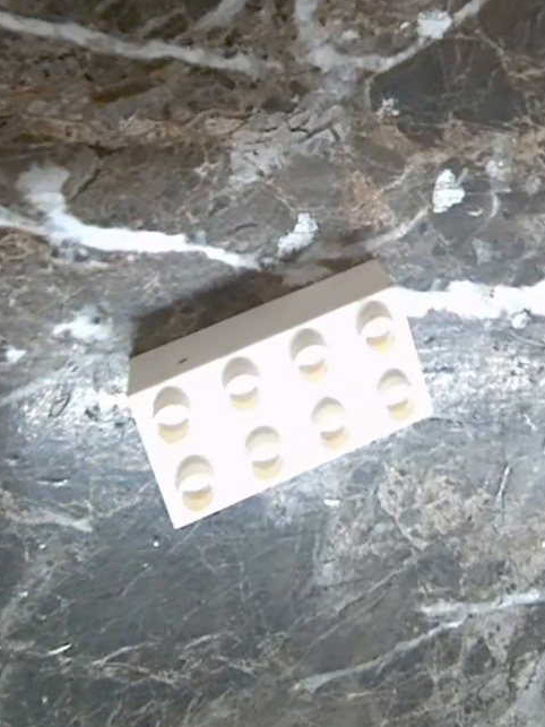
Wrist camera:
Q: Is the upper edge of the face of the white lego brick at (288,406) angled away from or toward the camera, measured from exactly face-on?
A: Toward.
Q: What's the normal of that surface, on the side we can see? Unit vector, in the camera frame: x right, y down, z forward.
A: x=0.15, y=0.37, z=-0.92
